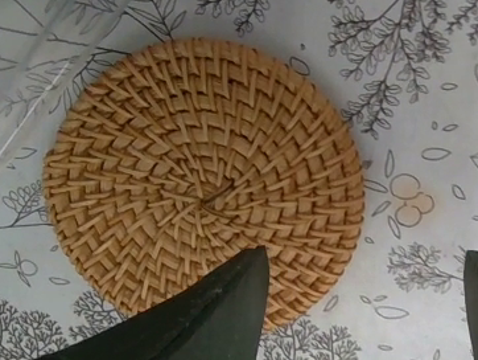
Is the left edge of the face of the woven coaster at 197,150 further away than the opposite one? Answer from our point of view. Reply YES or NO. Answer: YES
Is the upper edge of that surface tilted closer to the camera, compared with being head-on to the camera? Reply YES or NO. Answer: YES
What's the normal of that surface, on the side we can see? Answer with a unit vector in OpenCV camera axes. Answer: (-0.20, 0.27, -0.94)
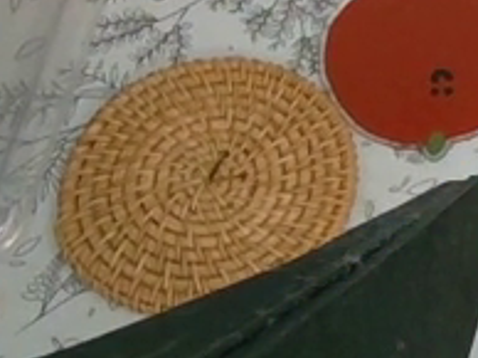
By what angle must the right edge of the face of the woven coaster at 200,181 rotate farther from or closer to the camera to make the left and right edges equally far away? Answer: Turn it farther from the camera by 13°.
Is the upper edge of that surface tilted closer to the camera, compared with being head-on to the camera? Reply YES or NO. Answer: NO
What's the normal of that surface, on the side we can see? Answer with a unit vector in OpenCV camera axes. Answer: (-0.18, -0.31, -0.93)
